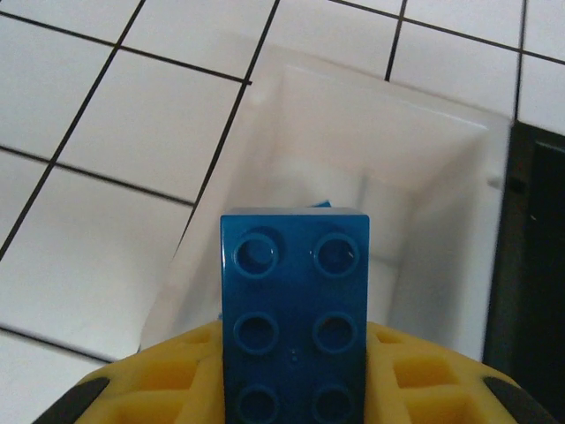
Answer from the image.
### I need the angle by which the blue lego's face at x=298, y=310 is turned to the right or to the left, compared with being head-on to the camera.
To the right by 4 degrees

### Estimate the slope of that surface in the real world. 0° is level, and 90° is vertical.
23 degrees

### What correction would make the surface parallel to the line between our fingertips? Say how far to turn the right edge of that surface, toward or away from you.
Turn it toward me by 2 degrees

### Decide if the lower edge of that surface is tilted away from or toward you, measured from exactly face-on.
Away from me

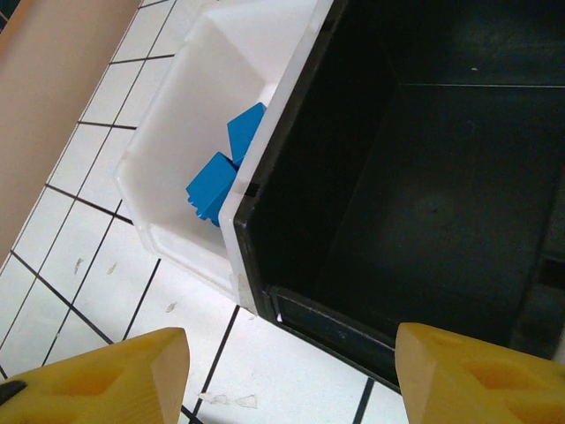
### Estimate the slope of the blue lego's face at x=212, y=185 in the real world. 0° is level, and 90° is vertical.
1 degree

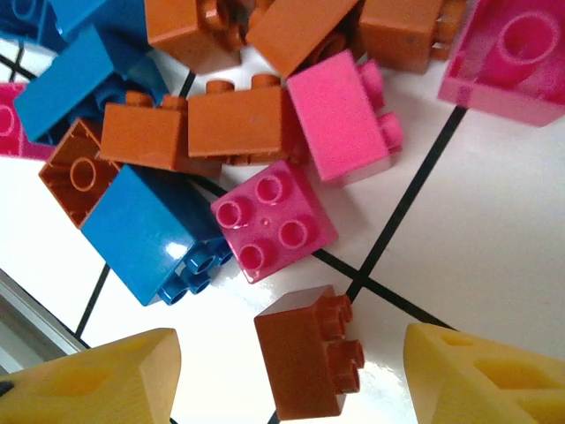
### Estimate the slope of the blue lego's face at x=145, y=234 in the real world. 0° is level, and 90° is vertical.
2 degrees

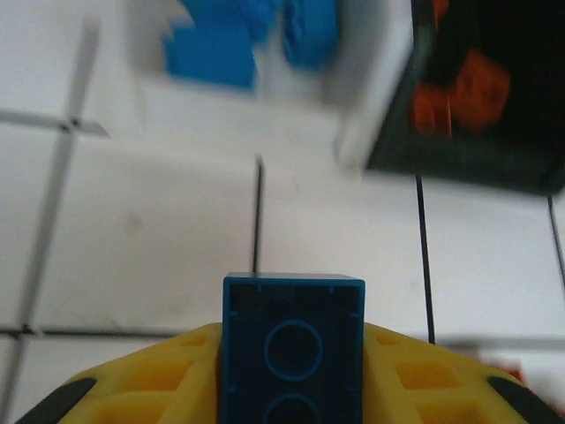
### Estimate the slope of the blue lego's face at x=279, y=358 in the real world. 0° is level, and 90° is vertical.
14 degrees

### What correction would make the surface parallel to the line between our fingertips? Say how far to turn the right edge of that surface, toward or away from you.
Turn it toward me by 6 degrees

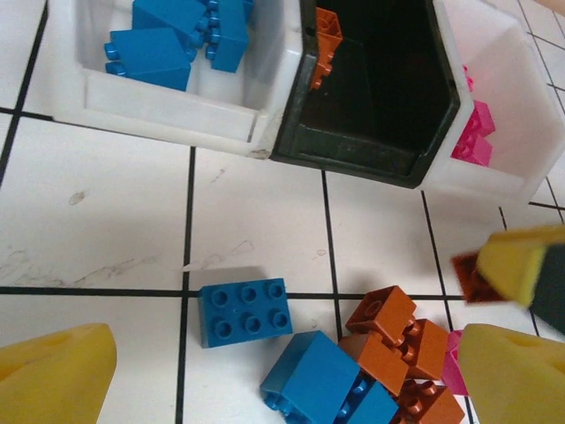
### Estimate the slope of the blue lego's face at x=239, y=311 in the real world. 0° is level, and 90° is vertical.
3 degrees

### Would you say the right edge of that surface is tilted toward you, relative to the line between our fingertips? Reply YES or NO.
NO

